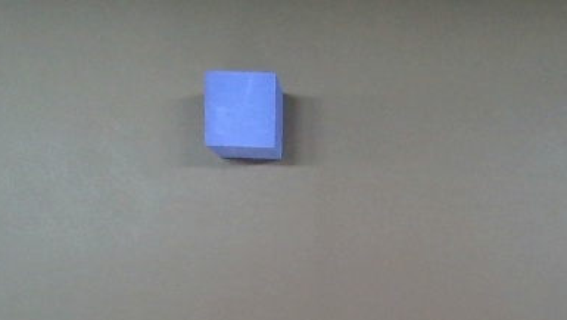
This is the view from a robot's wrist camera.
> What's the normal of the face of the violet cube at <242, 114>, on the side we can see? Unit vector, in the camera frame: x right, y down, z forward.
(-0.07, -0.12, -0.99)
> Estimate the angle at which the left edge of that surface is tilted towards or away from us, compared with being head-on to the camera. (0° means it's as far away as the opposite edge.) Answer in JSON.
{"direction": "away", "degrees": 8}
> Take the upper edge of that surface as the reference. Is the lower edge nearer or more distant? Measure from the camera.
Nearer.
